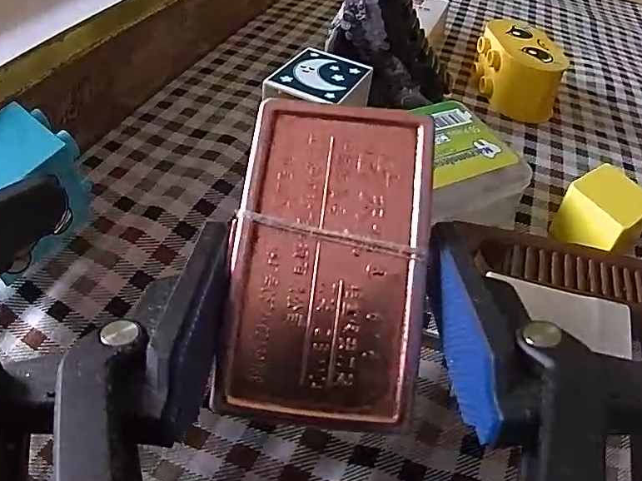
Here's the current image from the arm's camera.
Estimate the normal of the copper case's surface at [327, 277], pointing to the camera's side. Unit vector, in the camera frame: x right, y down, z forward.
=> x=-0.04, y=-0.21, z=-0.98
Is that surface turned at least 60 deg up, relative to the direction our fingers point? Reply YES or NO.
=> NO
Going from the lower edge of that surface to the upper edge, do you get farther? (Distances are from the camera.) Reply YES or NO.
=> YES
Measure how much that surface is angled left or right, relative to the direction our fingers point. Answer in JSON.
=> {"direction": "left", "degrees": 3}
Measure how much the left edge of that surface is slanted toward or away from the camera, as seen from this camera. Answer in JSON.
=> {"direction": "away", "degrees": 2}
